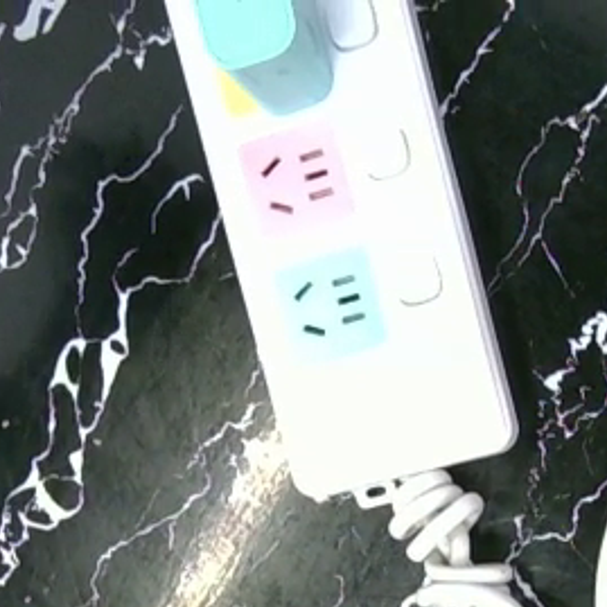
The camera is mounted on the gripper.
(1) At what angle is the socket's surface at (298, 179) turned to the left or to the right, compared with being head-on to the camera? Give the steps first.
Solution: Normal (right, down, forward): x=-0.33, y=-0.12, z=-0.94
Result: 20° left
